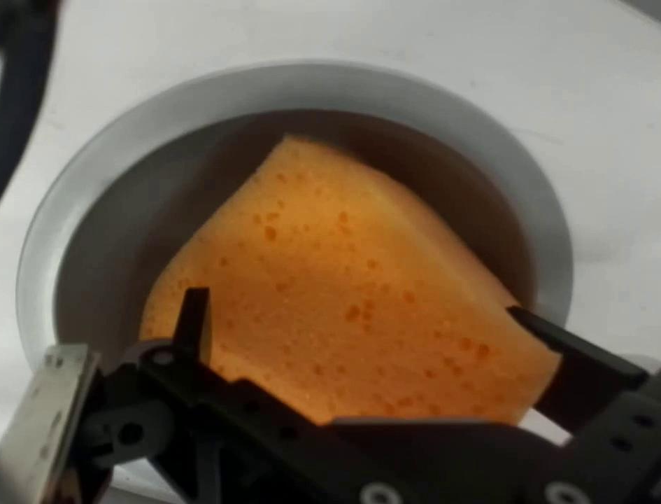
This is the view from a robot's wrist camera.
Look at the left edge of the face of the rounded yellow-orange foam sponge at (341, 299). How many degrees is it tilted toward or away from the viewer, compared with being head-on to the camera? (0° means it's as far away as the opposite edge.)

6° away

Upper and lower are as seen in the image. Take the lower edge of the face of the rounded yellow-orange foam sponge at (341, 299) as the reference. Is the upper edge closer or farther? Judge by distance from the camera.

closer

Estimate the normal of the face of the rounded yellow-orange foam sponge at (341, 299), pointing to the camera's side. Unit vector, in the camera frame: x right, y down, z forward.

[-0.12, 0.14, -0.98]

